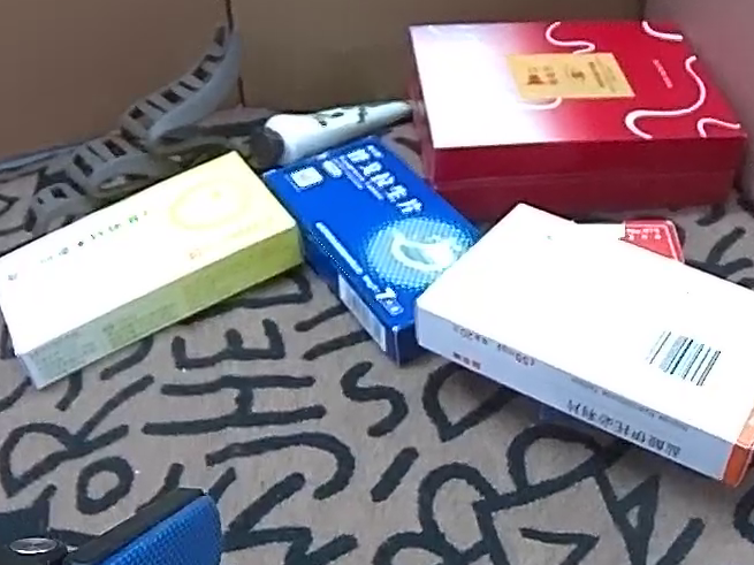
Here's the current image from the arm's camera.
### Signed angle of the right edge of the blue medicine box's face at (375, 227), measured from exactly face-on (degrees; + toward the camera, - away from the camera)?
4

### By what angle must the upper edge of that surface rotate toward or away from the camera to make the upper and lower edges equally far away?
turn it toward the camera by 51°

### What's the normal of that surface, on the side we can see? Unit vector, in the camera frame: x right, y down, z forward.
x=-0.05, y=-0.73, z=-0.68

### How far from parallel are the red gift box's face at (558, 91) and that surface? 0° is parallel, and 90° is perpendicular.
4°

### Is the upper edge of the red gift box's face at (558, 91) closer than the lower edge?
no

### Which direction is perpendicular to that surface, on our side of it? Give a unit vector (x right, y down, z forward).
x=-0.03, y=-0.69, z=-0.73

